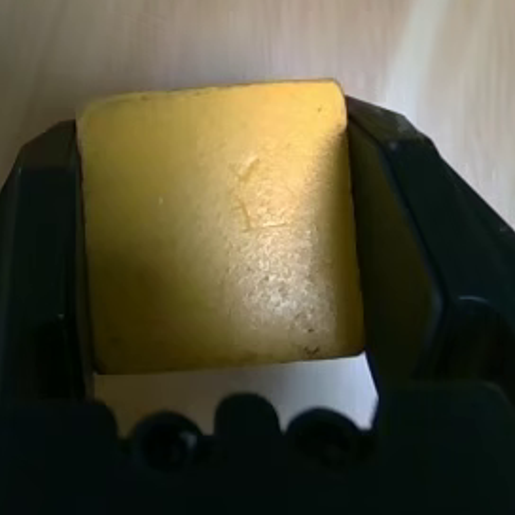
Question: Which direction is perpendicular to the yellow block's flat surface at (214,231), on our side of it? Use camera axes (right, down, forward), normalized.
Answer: x=0.11, y=0.05, z=-0.99

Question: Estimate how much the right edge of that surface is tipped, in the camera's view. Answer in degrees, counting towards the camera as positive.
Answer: -3

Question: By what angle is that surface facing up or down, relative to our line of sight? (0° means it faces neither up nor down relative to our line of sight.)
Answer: 1° down

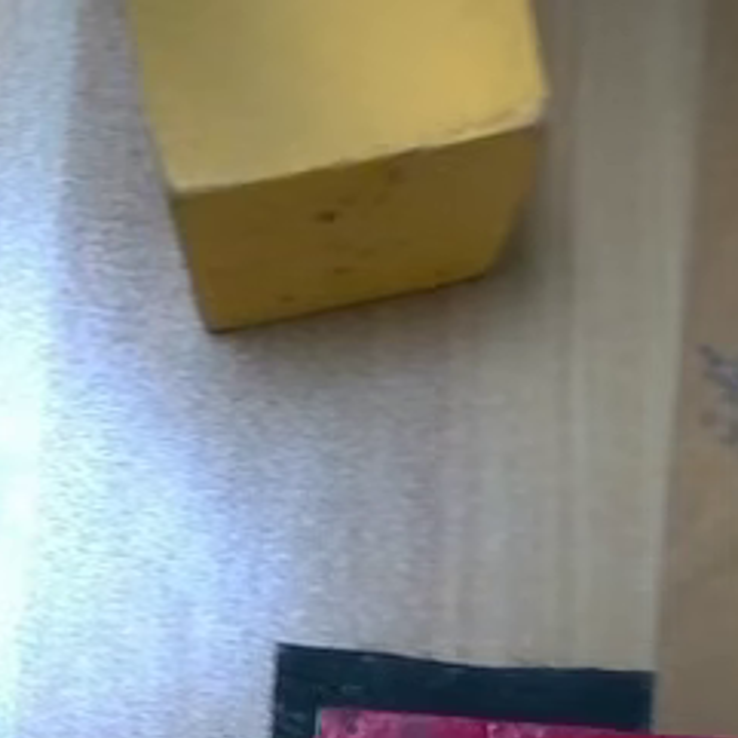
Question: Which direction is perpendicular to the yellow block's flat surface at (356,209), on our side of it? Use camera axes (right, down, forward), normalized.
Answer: x=0.24, y=0.92, z=-0.32

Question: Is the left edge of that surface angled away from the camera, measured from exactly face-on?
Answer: no

